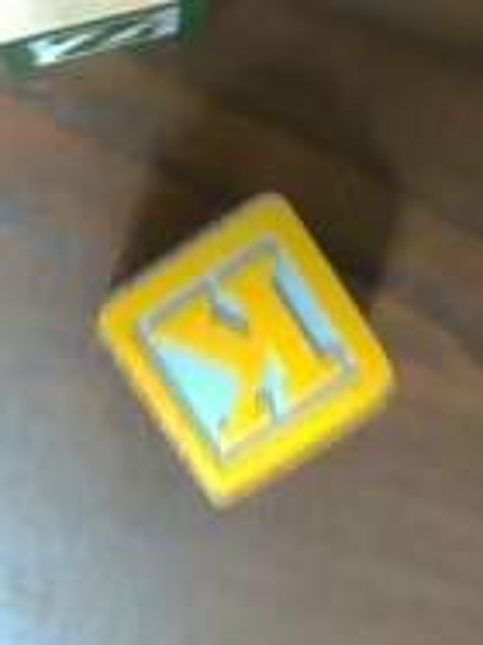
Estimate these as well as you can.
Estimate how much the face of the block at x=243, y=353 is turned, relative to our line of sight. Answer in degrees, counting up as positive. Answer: -6
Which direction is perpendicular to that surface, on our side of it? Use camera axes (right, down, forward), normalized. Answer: (0.10, 0.08, -0.99)
